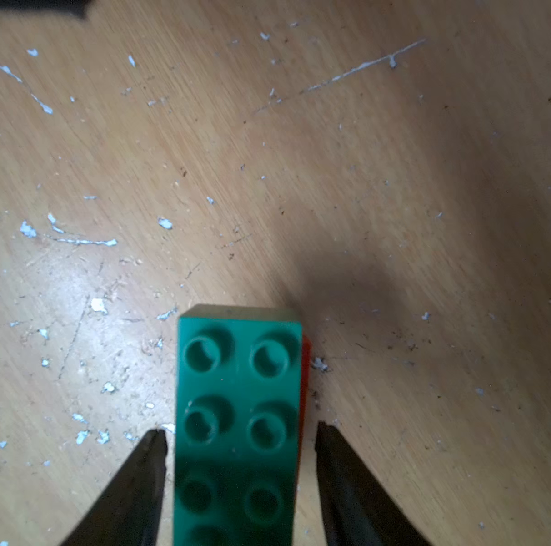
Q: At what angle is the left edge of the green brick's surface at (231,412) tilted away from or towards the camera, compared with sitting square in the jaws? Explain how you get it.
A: Normal (right, down, forward): x=0.11, y=0.03, z=-0.99
Line between the fingertips: x=0.99, y=0.01, z=0.13
Result: 1 degree away from the camera
